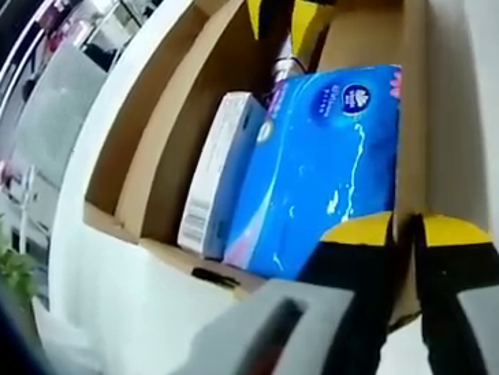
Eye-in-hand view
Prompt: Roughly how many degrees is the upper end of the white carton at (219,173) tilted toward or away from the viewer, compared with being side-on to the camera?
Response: 14 degrees away

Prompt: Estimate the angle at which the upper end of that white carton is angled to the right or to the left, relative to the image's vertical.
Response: 18 degrees right

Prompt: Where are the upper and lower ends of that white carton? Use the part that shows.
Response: (249,93) and (197,254)

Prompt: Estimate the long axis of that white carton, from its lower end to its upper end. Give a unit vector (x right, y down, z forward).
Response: [0.30, -0.93, 0.22]

